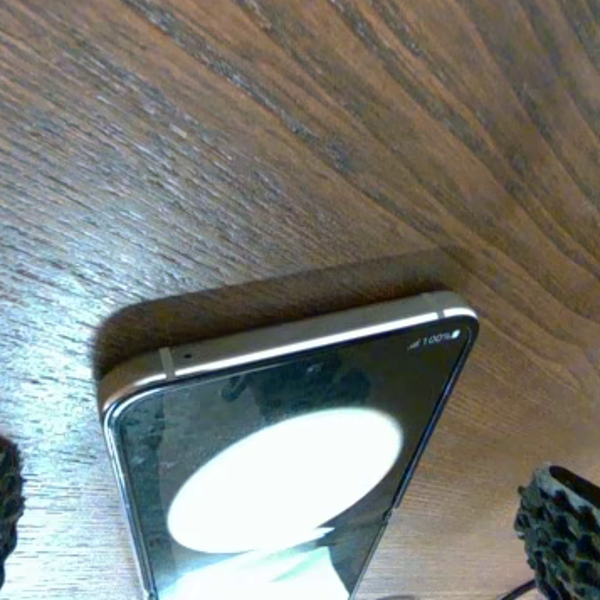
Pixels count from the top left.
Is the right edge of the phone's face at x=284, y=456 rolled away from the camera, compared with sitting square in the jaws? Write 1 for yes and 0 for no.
1
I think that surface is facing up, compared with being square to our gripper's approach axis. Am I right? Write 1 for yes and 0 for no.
0
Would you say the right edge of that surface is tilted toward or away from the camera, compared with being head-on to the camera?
away from the camera
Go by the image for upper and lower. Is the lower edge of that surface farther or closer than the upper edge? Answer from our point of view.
farther
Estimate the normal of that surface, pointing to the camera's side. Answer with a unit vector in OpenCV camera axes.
[0.38, 0.65, -0.66]
